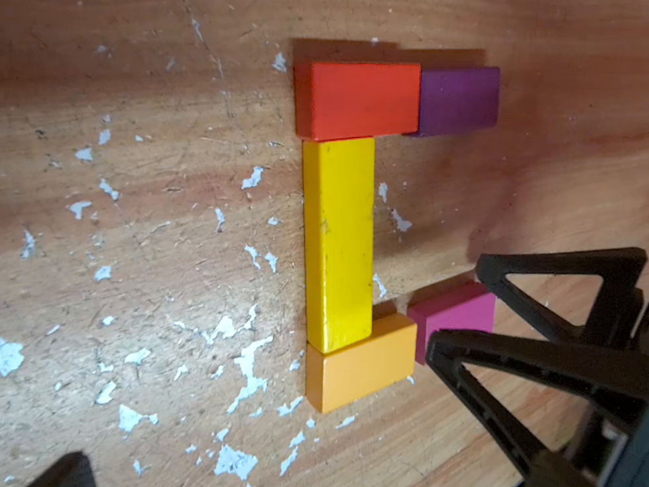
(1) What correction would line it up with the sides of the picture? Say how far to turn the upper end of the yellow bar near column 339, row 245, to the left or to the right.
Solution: turn it 1 deg right
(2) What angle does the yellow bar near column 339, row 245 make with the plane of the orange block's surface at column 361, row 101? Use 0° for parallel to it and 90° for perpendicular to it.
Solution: 0 deg
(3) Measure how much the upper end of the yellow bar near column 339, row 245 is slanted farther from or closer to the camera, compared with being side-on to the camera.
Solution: 19 deg closer
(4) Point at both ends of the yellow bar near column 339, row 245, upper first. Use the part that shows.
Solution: column 336, row 138 and column 341, row 353
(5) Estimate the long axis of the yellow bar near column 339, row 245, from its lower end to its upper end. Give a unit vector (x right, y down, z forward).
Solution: [-0.03, -0.95, -0.30]
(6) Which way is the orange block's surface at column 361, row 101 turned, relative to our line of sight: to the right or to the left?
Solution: right
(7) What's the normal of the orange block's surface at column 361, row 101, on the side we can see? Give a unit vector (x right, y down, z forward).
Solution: [0.56, 0.24, -0.79]
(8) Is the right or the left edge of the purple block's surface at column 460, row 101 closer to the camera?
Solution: left
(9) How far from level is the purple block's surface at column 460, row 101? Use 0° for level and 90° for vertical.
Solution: 1 deg
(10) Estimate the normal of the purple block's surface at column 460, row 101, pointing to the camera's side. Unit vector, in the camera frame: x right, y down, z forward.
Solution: [0.58, 0.25, -0.78]
